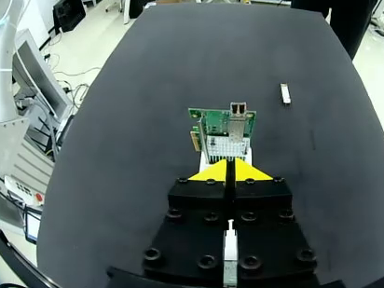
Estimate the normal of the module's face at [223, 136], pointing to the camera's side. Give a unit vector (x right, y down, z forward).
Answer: (-0.27, 0.79, -0.55)
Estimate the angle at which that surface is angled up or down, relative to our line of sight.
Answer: down by 52 deg
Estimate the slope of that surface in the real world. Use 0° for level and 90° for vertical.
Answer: 79 deg
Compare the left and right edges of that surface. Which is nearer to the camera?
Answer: the right edge
